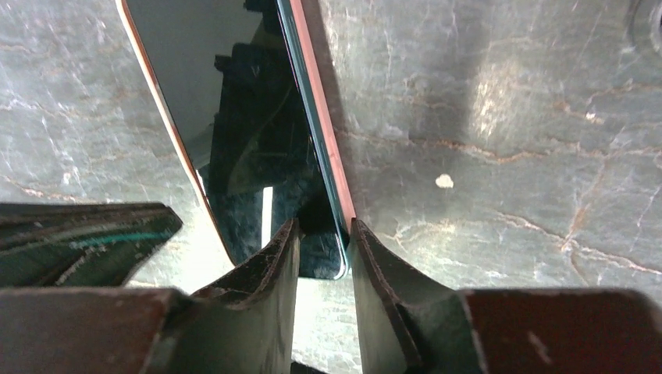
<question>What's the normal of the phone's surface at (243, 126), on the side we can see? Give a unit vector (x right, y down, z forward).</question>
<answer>(-0.30, 0.41, -0.86)</answer>
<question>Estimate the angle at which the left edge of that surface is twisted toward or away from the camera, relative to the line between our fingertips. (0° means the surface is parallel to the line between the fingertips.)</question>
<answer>away from the camera by 18 degrees</answer>
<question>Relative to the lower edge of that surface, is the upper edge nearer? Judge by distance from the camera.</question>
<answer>yes</answer>
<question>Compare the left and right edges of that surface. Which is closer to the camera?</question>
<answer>the right edge</answer>
